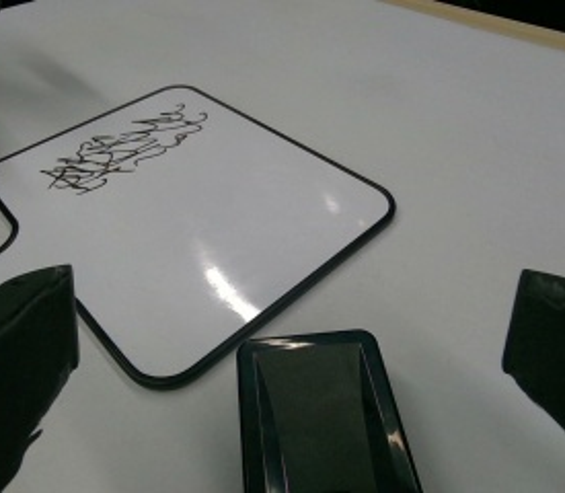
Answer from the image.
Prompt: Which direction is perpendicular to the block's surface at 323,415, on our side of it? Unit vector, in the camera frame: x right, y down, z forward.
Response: x=-0.02, y=-0.68, z=-0.73

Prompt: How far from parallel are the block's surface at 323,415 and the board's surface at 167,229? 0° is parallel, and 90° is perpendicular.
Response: 1 degree.

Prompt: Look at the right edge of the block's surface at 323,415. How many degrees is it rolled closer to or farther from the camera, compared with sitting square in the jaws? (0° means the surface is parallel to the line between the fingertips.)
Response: 5 degrees closer.

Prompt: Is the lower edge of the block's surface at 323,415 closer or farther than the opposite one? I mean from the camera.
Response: Closer.

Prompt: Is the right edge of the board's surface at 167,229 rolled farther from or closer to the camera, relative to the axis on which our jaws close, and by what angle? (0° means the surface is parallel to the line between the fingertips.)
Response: 4 degrees closer.

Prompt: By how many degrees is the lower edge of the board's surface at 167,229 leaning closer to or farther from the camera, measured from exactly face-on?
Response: 47 degrees closer.

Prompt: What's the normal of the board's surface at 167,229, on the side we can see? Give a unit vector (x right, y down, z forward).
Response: x=0.00, y=-0.69, z=-0.73

